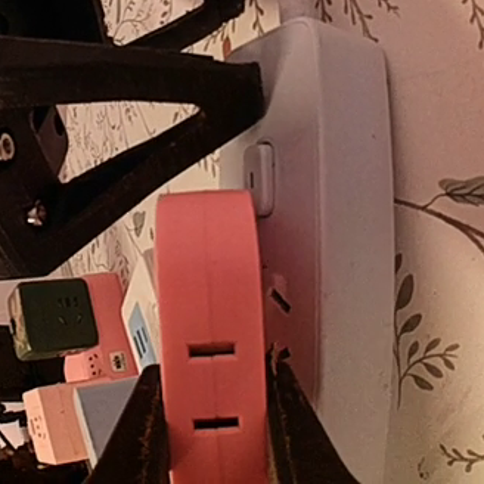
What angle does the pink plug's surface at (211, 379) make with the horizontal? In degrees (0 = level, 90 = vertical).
65°

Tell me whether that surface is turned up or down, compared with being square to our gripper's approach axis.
up

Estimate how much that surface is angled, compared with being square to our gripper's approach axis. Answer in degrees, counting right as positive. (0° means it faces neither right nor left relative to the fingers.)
0

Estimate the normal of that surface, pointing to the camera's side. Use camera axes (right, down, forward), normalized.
x=0.05, y=0.07, z=-1.00

